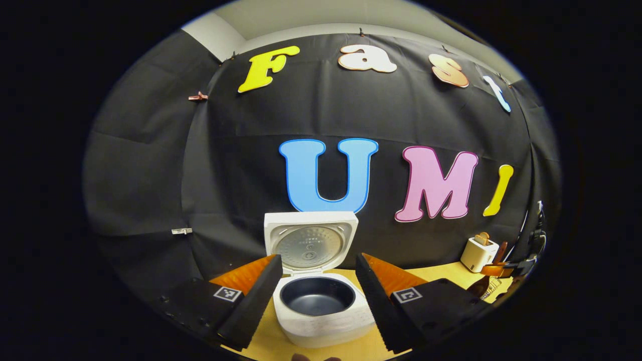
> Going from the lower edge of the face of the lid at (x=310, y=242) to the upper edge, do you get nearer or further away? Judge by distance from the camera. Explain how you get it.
Normal (right, down, forward): (0.27, 0.38, -0.89)
Result: nearer
